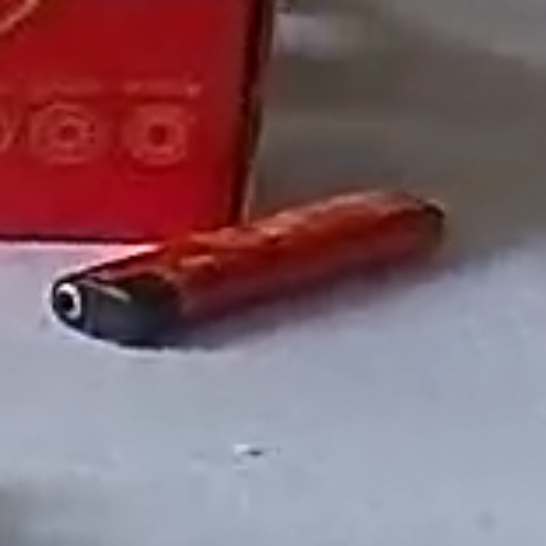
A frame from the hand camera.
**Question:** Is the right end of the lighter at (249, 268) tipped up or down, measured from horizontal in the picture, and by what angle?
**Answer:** 16 degrees up.

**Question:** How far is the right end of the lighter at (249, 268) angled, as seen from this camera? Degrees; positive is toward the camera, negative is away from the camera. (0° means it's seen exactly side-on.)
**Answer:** -46

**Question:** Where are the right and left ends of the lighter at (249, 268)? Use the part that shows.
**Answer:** (445, 216) and (56, 329)

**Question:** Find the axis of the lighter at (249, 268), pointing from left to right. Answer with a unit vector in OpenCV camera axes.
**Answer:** (0.67, -0.21, 0.71)

